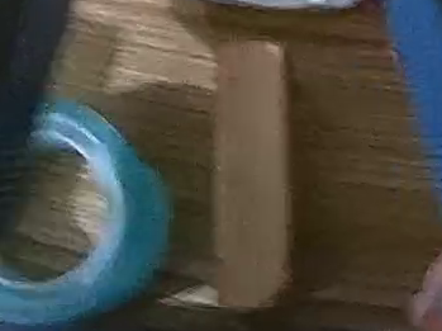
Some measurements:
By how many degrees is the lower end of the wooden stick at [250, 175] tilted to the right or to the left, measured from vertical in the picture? left by 1°
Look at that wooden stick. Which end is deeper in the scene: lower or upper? upper
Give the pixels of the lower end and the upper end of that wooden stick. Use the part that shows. [248, 310] and [251, 39]
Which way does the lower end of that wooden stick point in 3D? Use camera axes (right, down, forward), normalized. x=-0.02, y=0.99, z=-0.17
